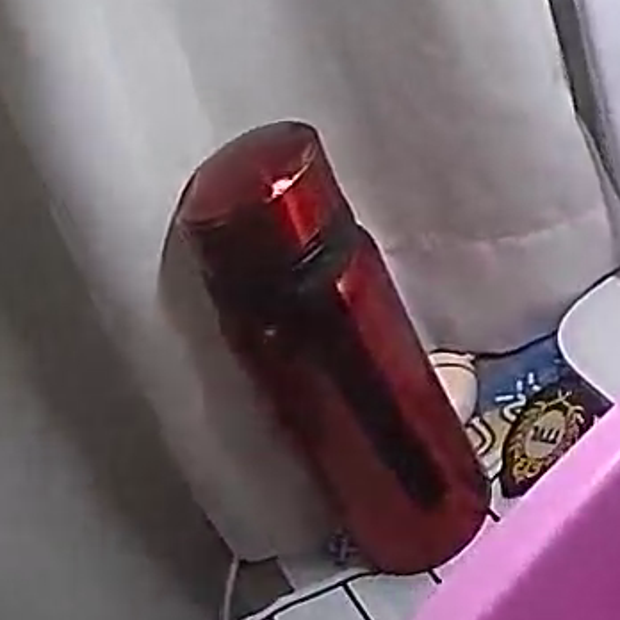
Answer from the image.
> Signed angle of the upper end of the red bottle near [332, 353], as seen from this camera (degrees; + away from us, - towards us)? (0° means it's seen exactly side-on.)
-28
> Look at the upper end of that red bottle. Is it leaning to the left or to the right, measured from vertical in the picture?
to the left
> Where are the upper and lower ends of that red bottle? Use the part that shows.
[229, 142] and [454, 554]
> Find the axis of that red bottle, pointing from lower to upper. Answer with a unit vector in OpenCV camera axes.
(-0.46, -0.78, -0.42)
